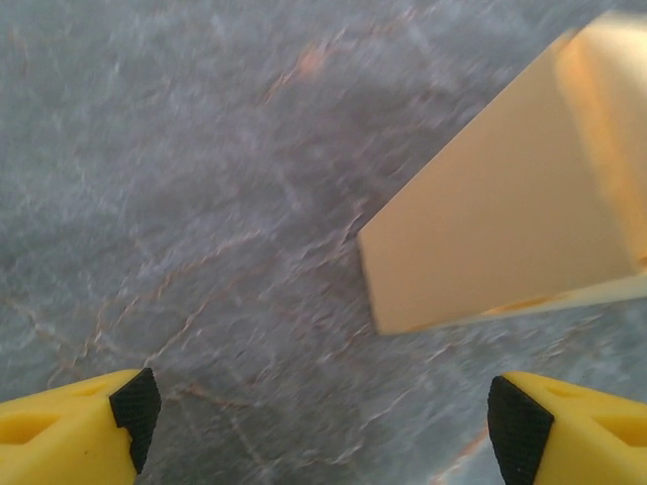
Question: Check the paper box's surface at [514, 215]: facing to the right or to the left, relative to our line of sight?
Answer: Left.

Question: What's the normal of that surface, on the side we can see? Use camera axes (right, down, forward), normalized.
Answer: [-0.96, 0.09, -0.28]

